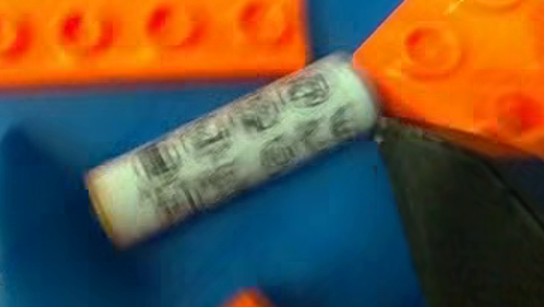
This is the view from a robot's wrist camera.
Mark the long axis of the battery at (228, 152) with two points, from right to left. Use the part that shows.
(369, 83) and (97, 216)
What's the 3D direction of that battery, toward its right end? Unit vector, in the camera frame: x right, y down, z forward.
x=0.87, y=-0.45, z=0.20
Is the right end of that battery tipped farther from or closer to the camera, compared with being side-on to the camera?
Farther.
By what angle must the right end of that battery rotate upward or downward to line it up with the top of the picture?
Turn it down by 26°.
